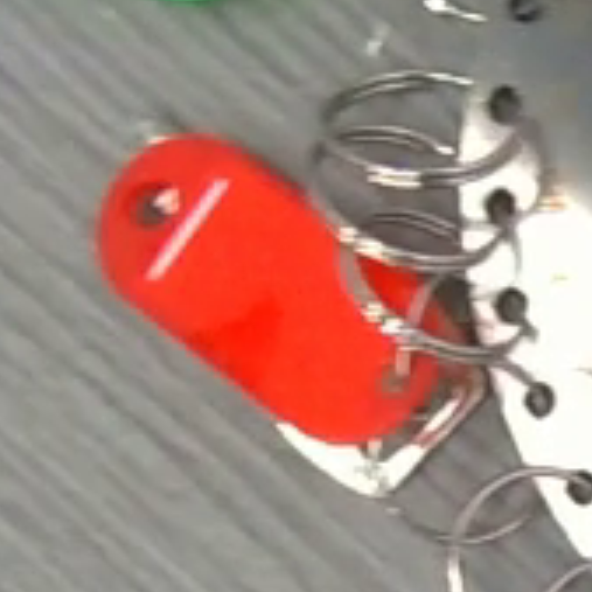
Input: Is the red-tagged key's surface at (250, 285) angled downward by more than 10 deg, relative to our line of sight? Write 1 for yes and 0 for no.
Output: 0
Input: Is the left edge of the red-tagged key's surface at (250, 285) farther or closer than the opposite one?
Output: farther
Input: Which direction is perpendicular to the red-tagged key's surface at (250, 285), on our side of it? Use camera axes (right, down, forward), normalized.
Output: x=-0.45, y=-0.32, z=-0.84
